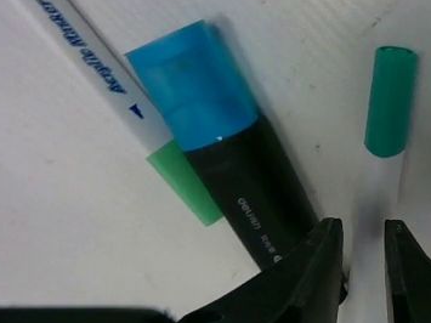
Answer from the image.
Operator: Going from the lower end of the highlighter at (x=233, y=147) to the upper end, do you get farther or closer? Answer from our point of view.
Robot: closer
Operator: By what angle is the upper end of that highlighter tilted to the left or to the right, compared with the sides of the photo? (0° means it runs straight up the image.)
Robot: 31° to the left
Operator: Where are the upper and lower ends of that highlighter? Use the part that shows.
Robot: (x=166, y=35) and (x=295, y=250)
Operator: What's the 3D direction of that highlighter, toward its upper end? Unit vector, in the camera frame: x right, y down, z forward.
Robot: [-0.50, -0.84, -0.23]
